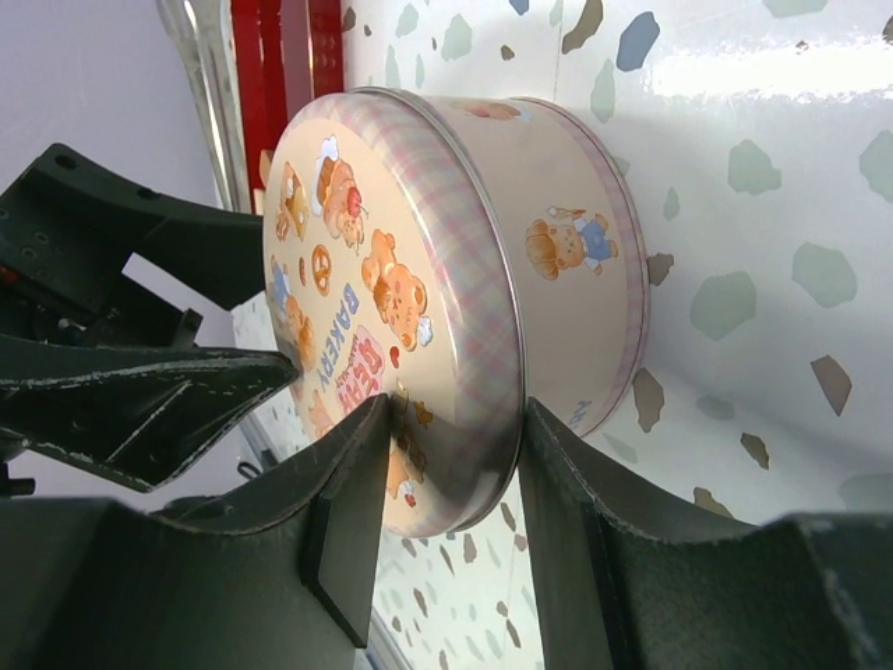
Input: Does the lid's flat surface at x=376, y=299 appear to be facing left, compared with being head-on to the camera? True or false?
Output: true
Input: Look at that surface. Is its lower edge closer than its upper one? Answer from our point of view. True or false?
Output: false
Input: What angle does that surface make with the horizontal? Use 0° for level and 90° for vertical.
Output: 5°
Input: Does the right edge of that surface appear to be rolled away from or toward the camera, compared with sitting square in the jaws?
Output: toward the camera
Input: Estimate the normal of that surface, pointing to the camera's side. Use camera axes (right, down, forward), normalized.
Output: (-0.79, 0.20, -0.58)
